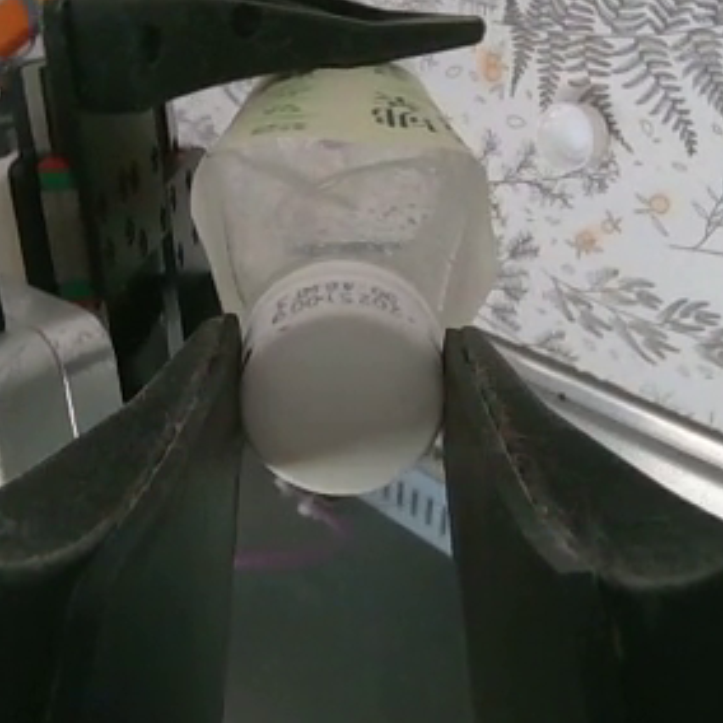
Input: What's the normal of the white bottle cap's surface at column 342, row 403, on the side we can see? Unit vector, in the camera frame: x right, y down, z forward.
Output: x=0.04, y=0.38, z=-0.92
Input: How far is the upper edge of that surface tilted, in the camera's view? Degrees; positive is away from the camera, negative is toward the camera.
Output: -25
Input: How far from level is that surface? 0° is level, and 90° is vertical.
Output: 48 degrees
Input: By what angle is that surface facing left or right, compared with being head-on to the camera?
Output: Right by 2 degrees
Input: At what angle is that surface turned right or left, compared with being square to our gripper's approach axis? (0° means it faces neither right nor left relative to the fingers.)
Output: Right by 3 degrees
